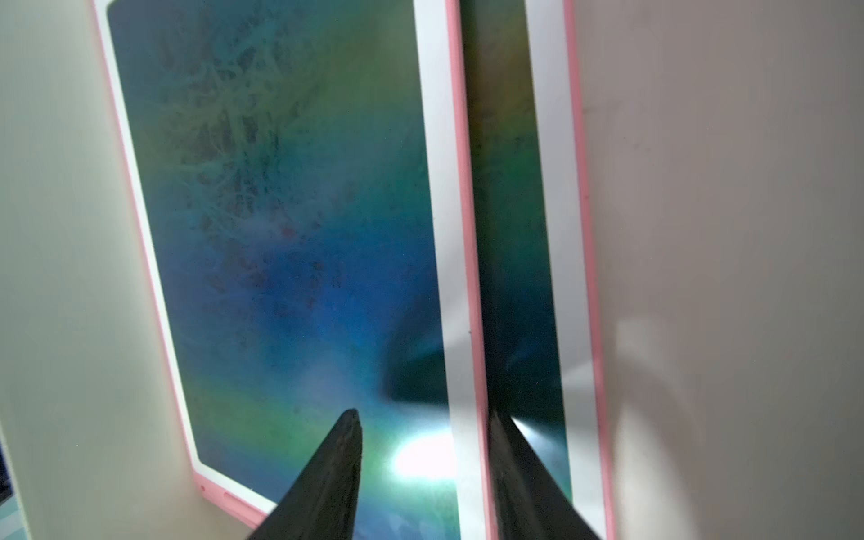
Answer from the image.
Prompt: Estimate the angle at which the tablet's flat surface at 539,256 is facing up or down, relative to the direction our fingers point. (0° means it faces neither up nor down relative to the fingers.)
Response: Up by 16 degrees

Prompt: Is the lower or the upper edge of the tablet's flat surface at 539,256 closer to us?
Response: The upper edge

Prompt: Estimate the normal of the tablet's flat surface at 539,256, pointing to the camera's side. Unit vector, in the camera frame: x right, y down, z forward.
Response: [-0.40, 0.19, -0.90]

